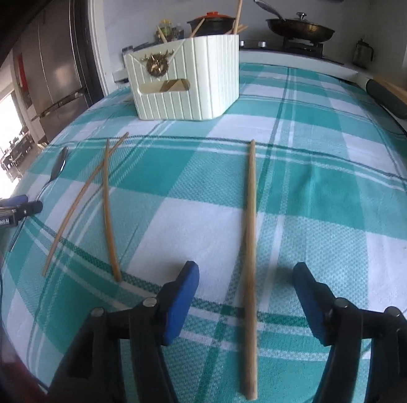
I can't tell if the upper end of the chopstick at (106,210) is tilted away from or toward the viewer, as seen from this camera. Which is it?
away
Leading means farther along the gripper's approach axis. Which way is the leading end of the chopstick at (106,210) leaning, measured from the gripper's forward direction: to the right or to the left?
left
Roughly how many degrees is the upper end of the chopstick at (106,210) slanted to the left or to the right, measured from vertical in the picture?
left by 4 degrees
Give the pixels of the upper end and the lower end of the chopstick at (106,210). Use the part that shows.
(108,138) and (118,282)
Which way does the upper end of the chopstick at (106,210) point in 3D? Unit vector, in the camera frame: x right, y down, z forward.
[-0.39, -0.68, 0.62]
